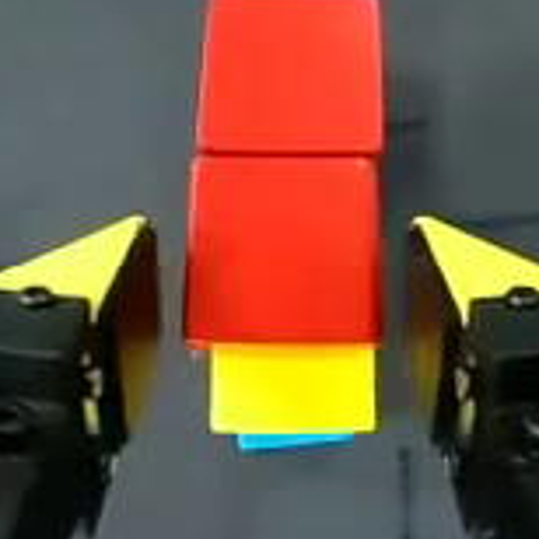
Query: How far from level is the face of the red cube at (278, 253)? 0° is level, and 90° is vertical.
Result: 11°
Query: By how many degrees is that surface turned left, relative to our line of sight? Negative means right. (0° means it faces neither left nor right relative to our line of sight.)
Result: 4
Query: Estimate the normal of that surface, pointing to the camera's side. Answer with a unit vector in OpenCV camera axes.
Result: (-0.09, 0.01, -1.00)
